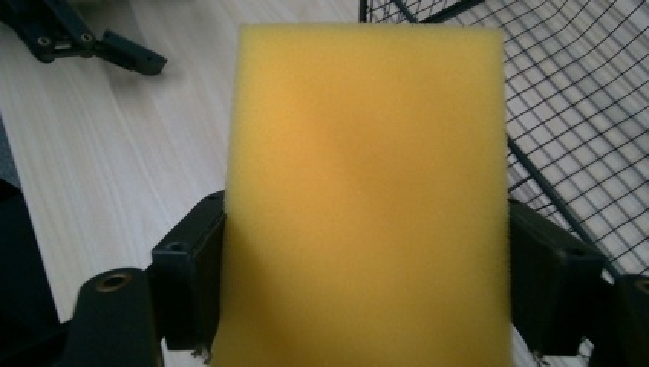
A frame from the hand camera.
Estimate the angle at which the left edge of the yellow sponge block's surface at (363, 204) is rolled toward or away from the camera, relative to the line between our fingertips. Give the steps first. Normal (right, down, forward): x=-0.03, y=-0.06, z=-1.00
Line between the fingertips: x=1.00, y=0.01, z=0.01
Result: 2 degrees away
